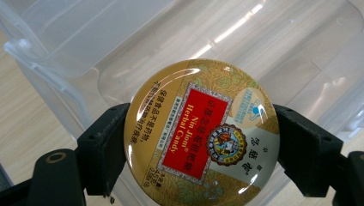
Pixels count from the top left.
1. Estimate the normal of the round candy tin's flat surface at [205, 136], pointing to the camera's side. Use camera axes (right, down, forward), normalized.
x=0.00, y=-0.10, z=-1.00
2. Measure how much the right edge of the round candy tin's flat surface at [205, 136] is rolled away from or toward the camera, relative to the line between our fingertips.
0 deg
